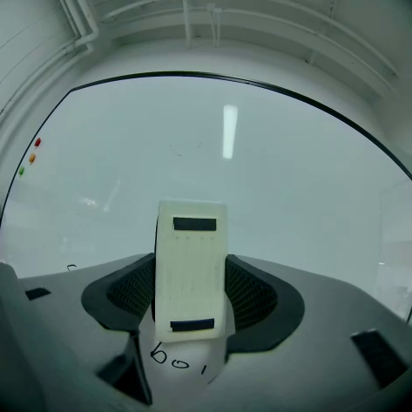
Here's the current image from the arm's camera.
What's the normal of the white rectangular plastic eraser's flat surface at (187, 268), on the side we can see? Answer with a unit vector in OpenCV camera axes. (0.19, -0.14, -0.97)
